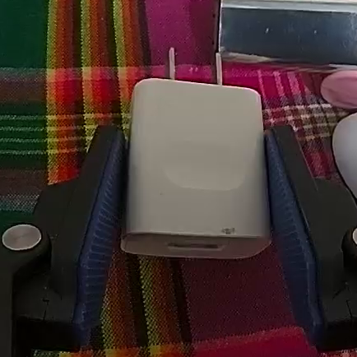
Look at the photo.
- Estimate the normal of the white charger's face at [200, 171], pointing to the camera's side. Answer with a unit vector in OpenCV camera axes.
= x=0.12, y=-0.31, z=-0.94
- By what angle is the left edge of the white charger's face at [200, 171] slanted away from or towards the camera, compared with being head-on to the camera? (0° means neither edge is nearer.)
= towards by 10°
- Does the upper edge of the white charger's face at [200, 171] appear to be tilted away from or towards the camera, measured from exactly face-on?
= away
